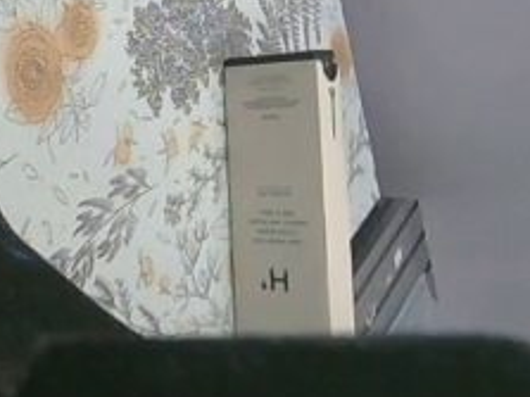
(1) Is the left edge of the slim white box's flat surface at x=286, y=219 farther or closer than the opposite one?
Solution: farther
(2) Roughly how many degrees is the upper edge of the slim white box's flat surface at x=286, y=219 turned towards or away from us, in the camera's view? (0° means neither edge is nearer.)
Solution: 3 degrees towards us
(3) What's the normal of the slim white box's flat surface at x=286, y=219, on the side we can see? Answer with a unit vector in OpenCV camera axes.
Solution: [-0.48, 0.03, -0.88]
